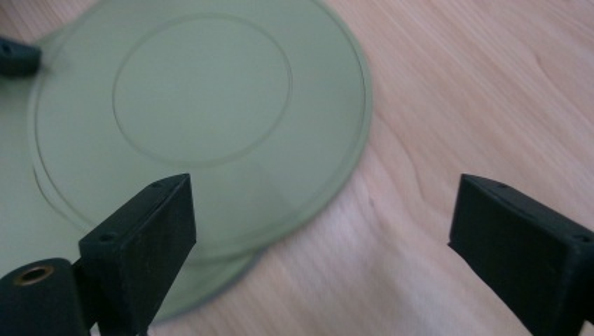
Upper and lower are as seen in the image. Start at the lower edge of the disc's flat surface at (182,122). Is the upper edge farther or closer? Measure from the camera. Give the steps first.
Normal (right, down, forward): (0.05, -0.31, -0.95)
Result: Farther.
